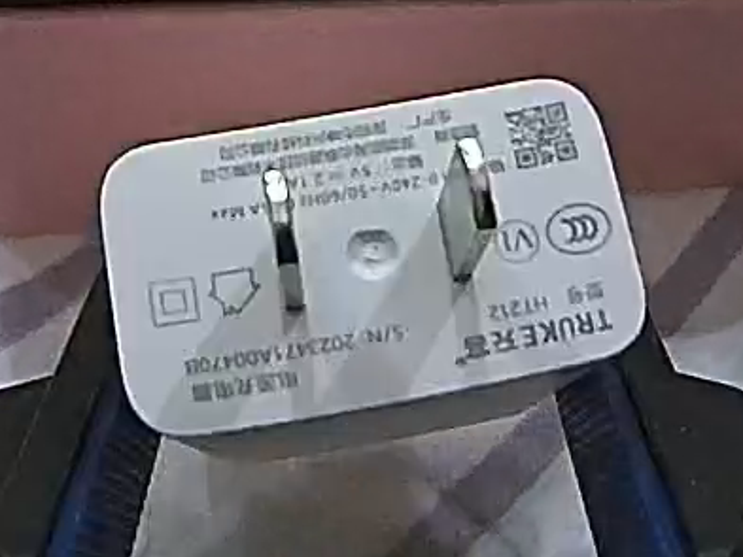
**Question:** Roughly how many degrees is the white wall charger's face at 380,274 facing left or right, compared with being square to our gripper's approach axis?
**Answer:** 0°.

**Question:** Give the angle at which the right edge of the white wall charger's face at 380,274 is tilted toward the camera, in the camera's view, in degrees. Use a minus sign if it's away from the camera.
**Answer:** -3

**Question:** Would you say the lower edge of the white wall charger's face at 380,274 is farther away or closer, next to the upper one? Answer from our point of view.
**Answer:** Closer.

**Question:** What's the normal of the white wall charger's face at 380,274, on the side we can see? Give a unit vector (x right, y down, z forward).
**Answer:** [0.04, -0.18, -0.98]

